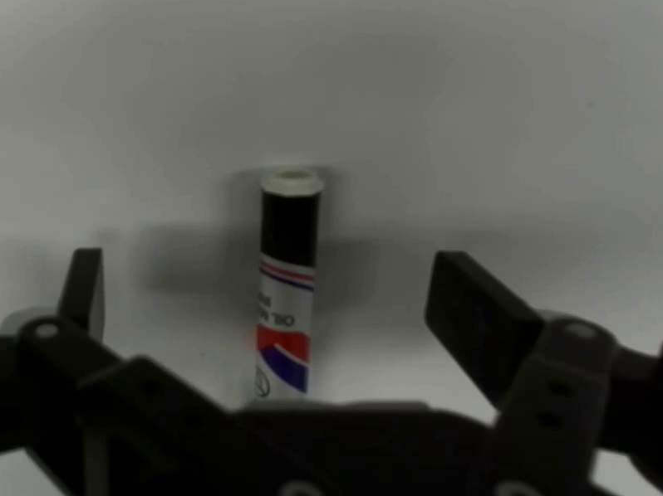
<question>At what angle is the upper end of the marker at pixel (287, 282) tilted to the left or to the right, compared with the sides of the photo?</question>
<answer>3° right</answer>
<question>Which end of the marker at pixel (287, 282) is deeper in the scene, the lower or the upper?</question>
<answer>Lower</answer>
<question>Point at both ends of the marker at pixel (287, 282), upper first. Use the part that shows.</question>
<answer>(292, 169) and (281, 401)</answer>
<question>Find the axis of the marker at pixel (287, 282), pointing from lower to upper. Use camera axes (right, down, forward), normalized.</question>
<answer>x=0.07, y=-0.93, z=-0.35</answer>
